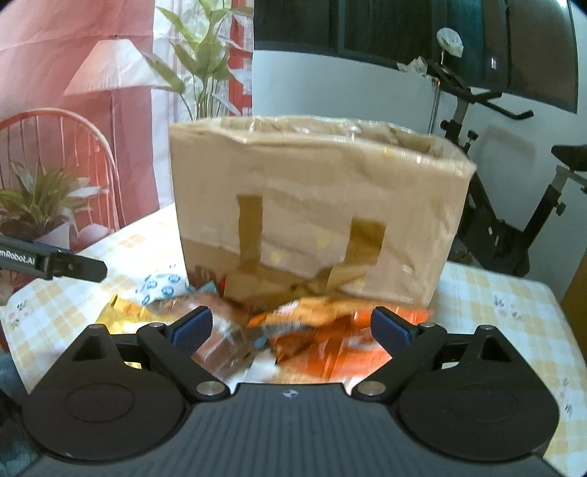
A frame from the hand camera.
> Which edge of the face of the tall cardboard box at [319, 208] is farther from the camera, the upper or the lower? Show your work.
Normal (right, down, forward): (-0.40, 0.43, -0.81)
Result: Lower.
